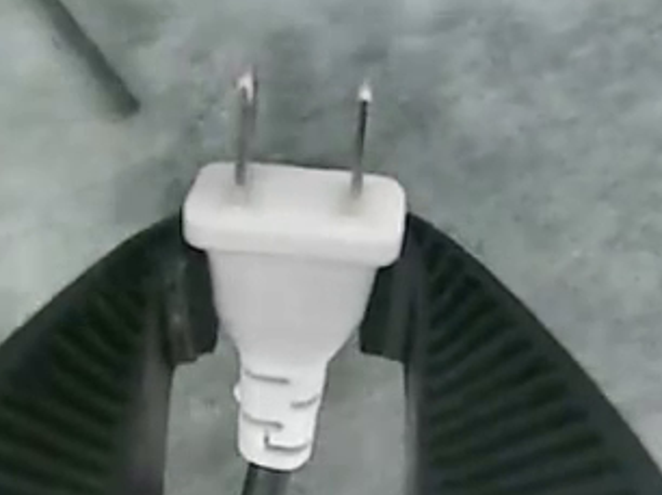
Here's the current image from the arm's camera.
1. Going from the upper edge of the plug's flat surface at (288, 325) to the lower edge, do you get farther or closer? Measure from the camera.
Farther.
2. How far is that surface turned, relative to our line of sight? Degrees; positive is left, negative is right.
4
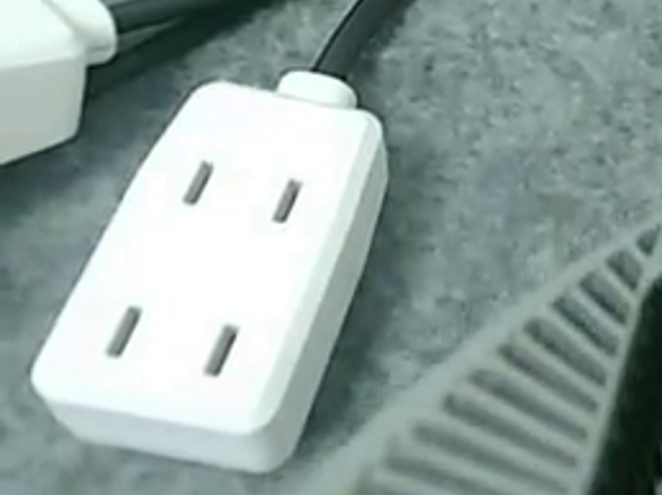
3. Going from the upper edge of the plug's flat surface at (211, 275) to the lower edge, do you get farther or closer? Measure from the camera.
Closer.
